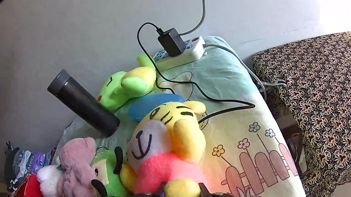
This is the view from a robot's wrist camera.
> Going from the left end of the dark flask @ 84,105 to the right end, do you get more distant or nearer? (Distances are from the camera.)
more distant
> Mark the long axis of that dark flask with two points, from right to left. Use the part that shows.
115,131 and 54,77
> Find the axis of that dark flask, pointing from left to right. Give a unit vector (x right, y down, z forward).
(0.50, 0.69, 0.53)
